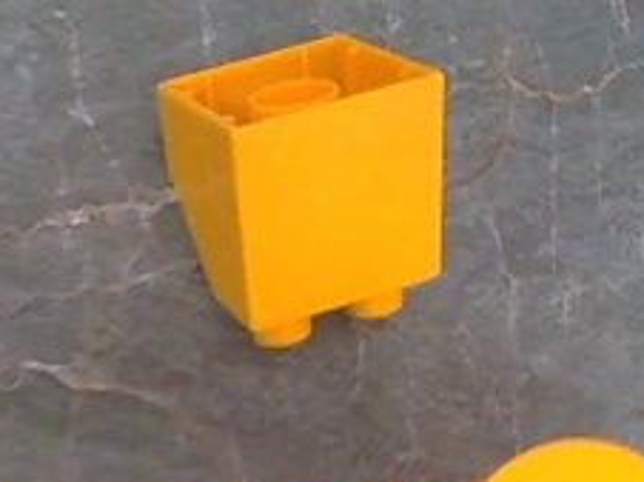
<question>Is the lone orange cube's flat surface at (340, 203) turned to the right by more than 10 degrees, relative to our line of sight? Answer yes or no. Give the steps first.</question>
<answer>Normal (right, down, forward): [0.40, 0.26, -0.88]
Result: Yes</answer>
